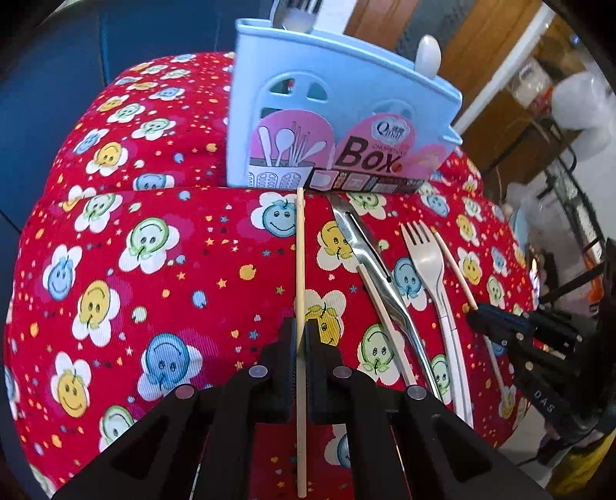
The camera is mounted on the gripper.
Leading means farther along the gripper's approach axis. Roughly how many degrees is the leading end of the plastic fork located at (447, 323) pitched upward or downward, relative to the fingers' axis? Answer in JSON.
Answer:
{"direction": "up", "degrees": 54}
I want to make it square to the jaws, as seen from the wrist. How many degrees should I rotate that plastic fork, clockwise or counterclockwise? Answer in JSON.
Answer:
{"turn": "CW", "degrees": 14}
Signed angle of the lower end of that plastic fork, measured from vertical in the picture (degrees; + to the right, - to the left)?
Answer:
14
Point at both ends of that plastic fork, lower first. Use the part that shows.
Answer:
(464, 429) and (412, 220)
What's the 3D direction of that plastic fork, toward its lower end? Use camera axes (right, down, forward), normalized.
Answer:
x=0.21, y=0.90, z=-0.39
